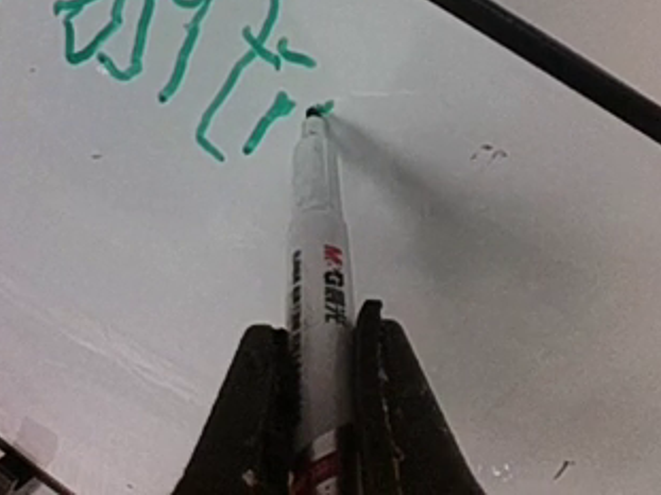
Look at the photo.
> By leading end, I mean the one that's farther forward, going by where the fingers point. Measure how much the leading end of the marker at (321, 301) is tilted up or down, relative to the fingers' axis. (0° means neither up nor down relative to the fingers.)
9 degrees down
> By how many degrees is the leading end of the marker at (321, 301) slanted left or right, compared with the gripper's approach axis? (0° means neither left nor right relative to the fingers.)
1 degree left
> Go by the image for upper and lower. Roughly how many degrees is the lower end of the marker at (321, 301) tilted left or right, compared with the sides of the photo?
2 degrees right
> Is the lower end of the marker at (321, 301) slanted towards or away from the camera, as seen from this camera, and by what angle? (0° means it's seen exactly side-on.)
53 degrees towards the camera
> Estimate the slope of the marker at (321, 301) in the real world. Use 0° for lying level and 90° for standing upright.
29 degrees
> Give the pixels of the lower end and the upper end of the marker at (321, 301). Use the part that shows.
(326, 494) and (316, 109)
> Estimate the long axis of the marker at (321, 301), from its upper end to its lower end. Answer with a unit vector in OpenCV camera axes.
(0.03, 0.61, -0.79)
